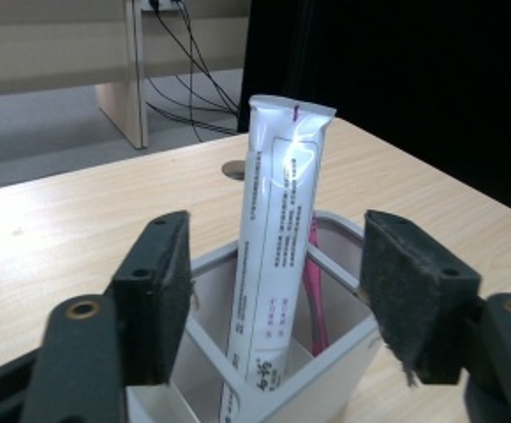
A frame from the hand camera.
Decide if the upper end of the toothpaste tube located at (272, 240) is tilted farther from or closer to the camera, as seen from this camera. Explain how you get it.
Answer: Ends: upper (289, 98); lower (254, 389)
Axis, lower to upper (right, down, forward): [0.11, -0.98, -0.16]
Result: Closer to the camera
